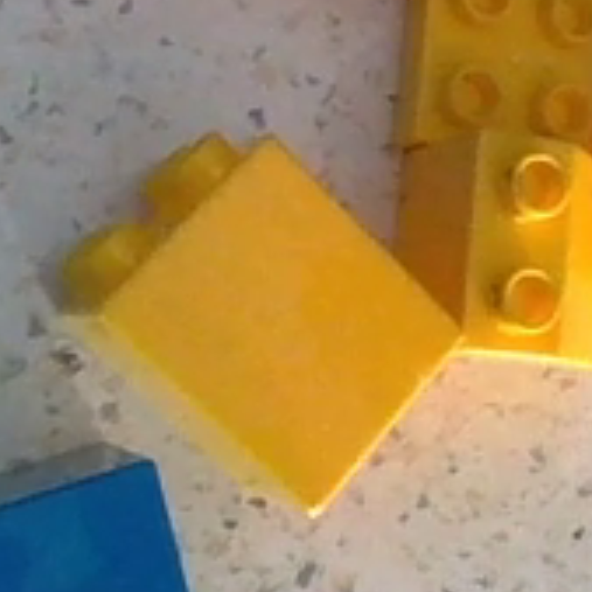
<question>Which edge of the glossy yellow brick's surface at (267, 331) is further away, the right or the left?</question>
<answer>Right</answer>
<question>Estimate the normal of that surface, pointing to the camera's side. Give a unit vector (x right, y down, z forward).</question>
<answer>(0.28, -0.01, -0.96)</answer>
